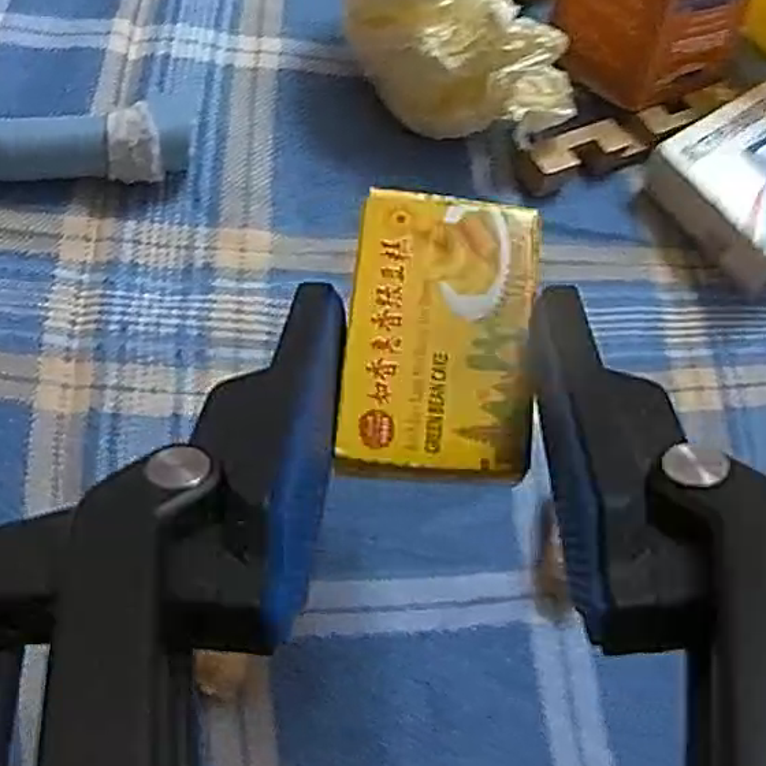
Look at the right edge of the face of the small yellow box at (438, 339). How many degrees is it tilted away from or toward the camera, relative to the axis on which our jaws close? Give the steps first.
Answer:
Normal (right, down, forward): (0.08, -0.20, -0.98)
Line between the fingertips: (1.00, 0.01, -0.06)
Result: Away by 8 degrees.
